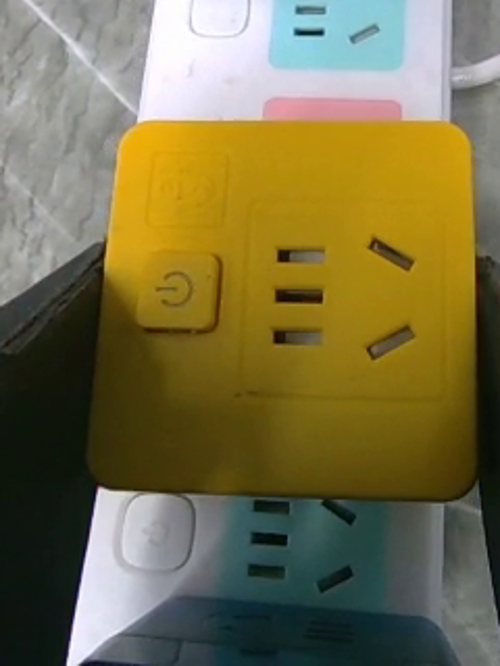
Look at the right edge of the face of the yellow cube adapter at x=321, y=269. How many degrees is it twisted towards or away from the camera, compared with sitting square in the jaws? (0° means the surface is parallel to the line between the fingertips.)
Towards by 3°.

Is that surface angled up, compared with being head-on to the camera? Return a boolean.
True

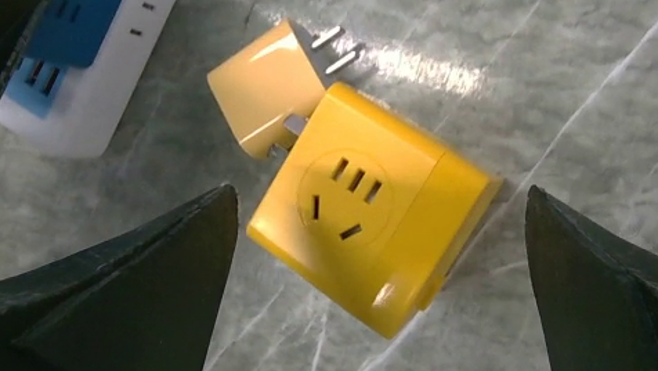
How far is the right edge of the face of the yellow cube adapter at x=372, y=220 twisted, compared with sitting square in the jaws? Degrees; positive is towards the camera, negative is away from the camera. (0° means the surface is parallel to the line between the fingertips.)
14

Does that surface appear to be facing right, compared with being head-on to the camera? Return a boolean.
False

